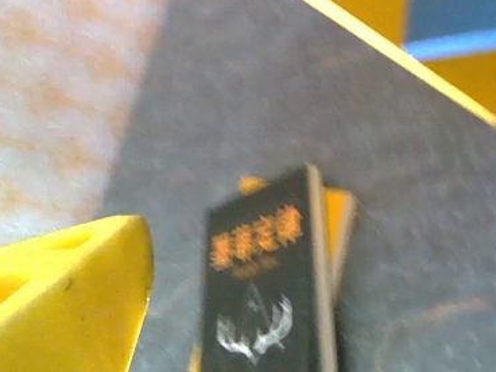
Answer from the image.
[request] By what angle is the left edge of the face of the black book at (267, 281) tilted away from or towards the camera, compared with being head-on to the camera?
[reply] 47° away from the camera
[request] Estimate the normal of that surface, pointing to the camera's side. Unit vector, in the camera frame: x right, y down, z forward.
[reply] [-0.75, -0.20, -0.63]
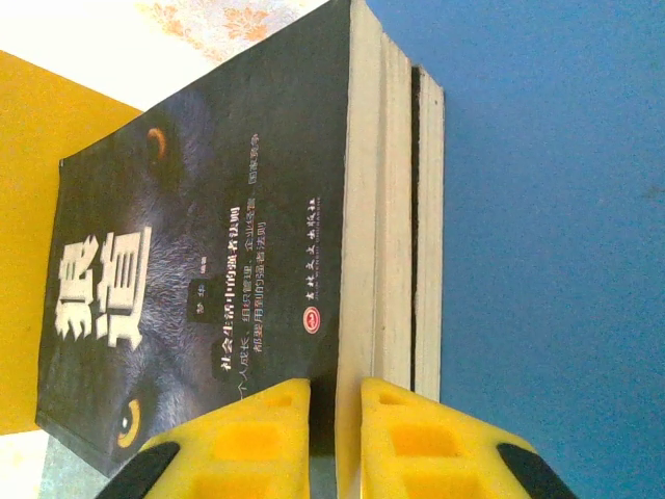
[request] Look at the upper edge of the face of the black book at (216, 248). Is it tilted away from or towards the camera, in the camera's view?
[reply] Away from the camera
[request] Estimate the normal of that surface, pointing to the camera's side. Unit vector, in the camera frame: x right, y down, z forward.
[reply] [-0.64, -0.10, -0.76]
